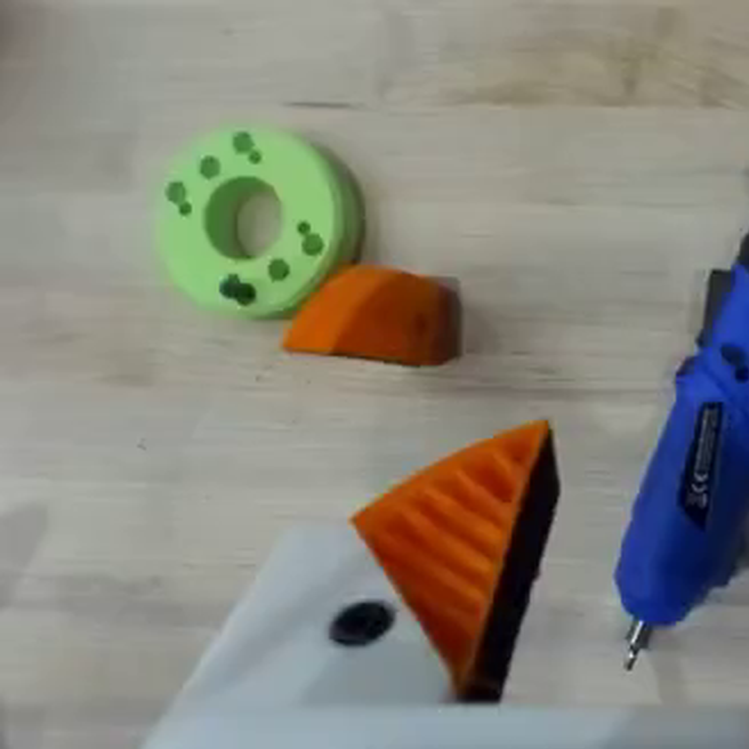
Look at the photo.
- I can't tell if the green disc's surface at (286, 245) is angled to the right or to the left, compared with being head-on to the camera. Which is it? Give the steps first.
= Normal (right, down, forward): x=-0.47, y=-0.04, z=-0.88
Result: to the left
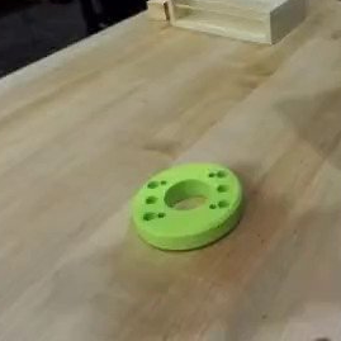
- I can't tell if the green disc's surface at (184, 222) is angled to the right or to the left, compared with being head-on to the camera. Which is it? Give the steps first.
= Normal (right, down, forward): x=-0.19, y=-0.77, z=-0.61
Result: to the left
